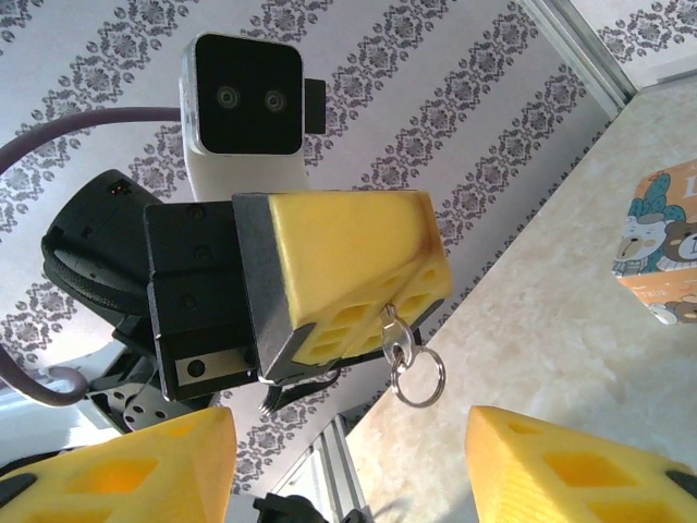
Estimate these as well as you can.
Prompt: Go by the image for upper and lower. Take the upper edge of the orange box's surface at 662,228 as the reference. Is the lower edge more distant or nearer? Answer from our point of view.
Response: Nearer.

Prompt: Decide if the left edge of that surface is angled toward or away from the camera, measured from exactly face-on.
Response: Away.

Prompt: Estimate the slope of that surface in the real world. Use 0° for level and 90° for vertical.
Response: 0°.

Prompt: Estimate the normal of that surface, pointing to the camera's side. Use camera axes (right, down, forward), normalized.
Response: x=-0.74, y=-0.62, z=-0.26

